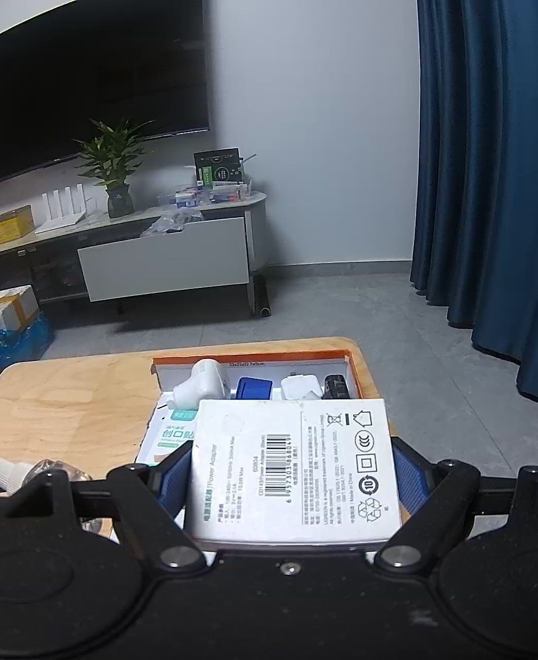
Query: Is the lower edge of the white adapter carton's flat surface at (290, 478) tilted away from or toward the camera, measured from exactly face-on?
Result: Toward the camera.
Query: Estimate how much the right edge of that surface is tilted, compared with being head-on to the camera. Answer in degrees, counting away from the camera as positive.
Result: 0
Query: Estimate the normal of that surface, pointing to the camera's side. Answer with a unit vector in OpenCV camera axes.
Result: x=-0.04, y=-0.69, z=-0.72
